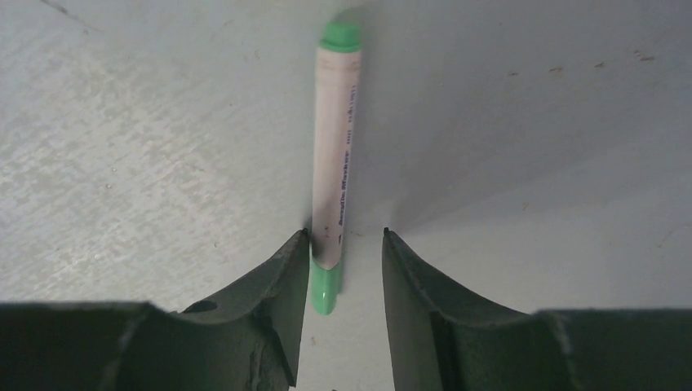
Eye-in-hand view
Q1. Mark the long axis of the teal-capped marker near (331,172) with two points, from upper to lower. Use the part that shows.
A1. (341,23) and (323,314)

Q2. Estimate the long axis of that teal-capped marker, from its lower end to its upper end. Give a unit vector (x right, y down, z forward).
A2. [0.07, -0.83, -0.55]

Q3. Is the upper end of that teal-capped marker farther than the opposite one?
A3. no

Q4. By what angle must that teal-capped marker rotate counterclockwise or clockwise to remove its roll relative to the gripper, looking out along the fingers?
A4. turn it 4 degrees counterclockwise

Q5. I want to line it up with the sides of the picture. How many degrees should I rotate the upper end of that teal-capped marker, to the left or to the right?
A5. turn it 3 degrees to the left

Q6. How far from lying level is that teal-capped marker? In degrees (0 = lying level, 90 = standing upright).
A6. 1 degree

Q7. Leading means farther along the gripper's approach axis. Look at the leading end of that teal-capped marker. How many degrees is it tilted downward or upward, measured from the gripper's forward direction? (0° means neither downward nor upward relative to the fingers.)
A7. 72 degrees upward

